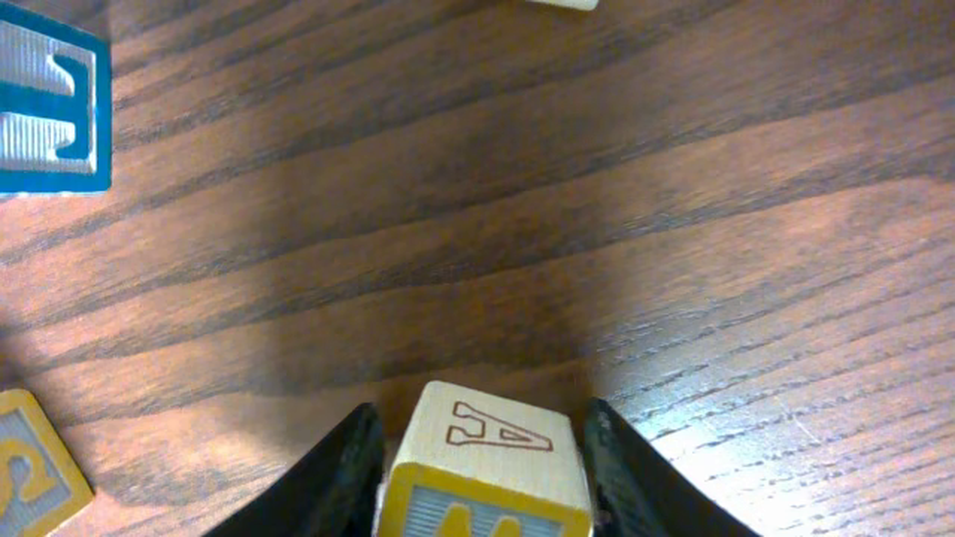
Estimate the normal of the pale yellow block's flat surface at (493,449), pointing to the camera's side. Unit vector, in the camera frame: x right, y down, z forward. [0.23, -0.94, -0.25]
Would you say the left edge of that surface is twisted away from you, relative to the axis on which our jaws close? no
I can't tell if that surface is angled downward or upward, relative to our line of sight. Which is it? upward
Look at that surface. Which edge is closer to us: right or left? the left edge
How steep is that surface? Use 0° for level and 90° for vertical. 85 degrees
